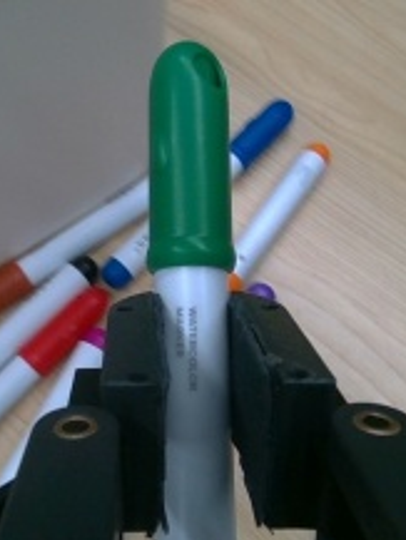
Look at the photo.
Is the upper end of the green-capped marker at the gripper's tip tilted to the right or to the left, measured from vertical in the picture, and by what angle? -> 2° to the left
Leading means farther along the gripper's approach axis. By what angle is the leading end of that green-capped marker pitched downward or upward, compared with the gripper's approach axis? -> 63° upward
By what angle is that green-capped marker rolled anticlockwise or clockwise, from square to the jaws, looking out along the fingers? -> 1° anticlockwise
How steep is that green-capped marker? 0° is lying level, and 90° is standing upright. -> 11°
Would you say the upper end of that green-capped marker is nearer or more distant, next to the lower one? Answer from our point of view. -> more distant
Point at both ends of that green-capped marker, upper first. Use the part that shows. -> (186, 40) and (192, 270)
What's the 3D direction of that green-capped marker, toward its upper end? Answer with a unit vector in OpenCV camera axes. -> [-0.03, -0.97, 0.22]
